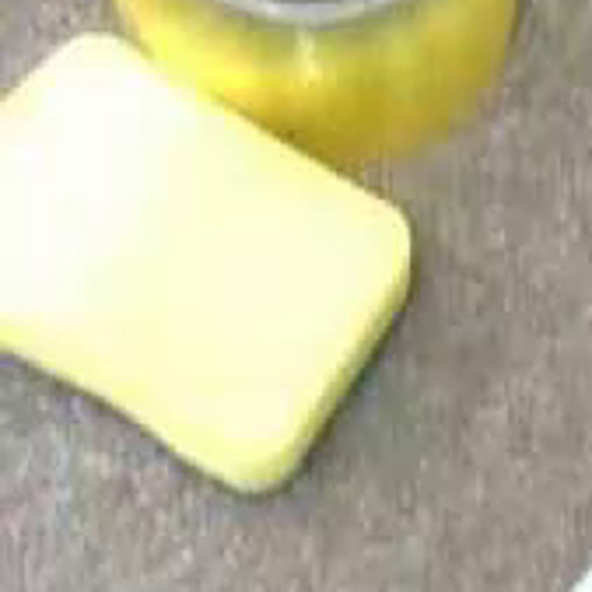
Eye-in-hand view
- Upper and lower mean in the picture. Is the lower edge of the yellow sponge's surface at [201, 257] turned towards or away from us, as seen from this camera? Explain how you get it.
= Normal (right, down, forward): x=-0.10, y=-0.42, z=-0.90
Result: Towards.
